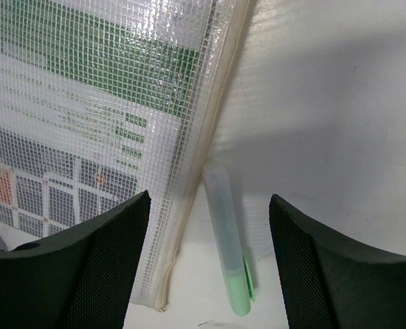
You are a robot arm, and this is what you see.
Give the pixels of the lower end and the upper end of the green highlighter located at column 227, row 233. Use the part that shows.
column 243, row 315 and column 212, row 161
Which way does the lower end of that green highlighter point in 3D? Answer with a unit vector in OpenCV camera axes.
x=0.20, y=0.94, z=0.29
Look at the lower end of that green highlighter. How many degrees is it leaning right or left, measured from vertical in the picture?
right by 11 degrees
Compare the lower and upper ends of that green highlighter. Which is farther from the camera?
the lower end
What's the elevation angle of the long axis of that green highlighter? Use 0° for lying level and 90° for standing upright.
3 degrees
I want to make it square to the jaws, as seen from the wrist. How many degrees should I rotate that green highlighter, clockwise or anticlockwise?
turn it clockwise by 13 degrees
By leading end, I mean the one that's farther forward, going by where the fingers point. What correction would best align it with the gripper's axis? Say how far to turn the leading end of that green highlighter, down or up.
turn it down by 58 degrees
